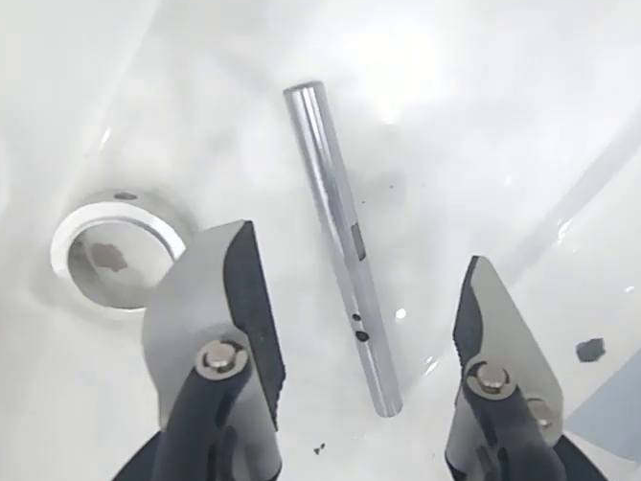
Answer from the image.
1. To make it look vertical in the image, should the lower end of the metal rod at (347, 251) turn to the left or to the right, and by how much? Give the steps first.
Ends: lower (391, 416); upper (302, 83)
Result: Turn it 15 degrees left
